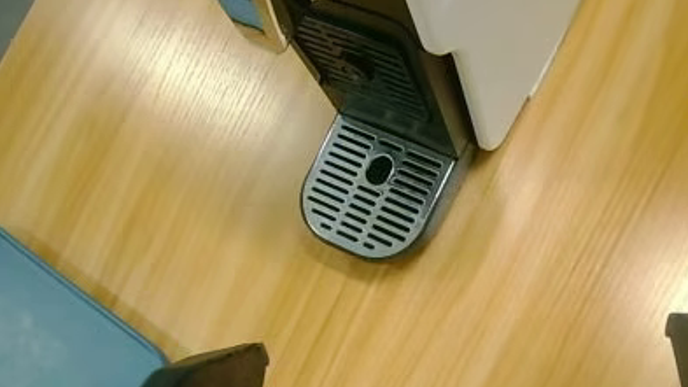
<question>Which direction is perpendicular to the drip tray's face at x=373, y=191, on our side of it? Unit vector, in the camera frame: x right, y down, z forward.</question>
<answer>(-0.37, -0.42, -0.83)</answer>
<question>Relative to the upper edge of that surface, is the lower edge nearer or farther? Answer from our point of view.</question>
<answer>nearer</answer>
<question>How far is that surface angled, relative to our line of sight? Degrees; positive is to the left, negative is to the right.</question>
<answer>21</answer>
